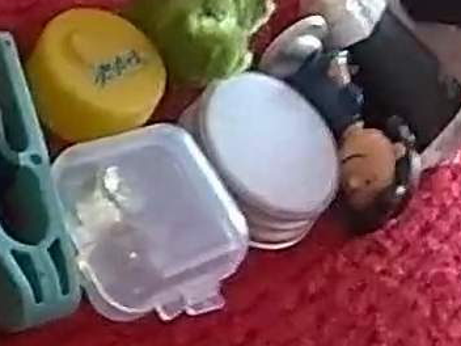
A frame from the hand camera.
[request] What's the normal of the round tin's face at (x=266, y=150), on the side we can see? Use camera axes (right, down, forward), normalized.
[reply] x=0.50, y=-0.51, z=-0.70
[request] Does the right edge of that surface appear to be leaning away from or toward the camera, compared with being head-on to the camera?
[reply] away from the camera
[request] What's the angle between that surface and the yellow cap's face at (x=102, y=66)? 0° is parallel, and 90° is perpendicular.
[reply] 2 degrees
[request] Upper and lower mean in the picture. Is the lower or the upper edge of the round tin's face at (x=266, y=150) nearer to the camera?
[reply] the lower edge
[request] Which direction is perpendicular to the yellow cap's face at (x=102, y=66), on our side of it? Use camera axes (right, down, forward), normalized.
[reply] x=0.48, y=-0.49, z=-0.73
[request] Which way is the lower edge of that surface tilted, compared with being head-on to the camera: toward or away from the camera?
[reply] toward the camera
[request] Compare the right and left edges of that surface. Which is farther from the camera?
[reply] the right edge
